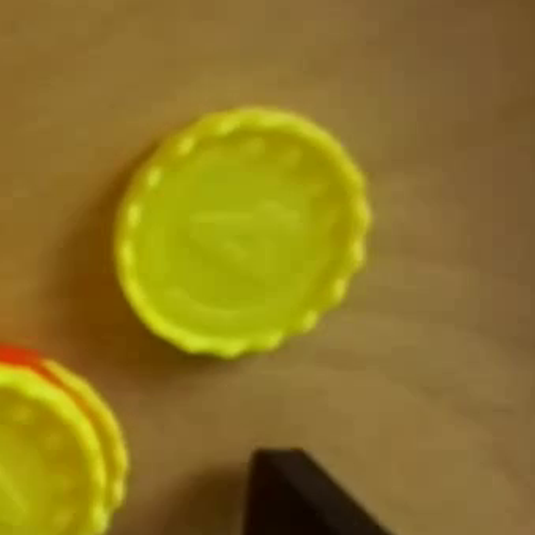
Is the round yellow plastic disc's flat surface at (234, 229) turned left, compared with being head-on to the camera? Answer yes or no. no
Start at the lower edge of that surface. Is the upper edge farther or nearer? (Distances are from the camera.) nearer
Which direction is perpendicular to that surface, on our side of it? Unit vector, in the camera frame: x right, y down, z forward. (0.35, 0.33, -0.87)
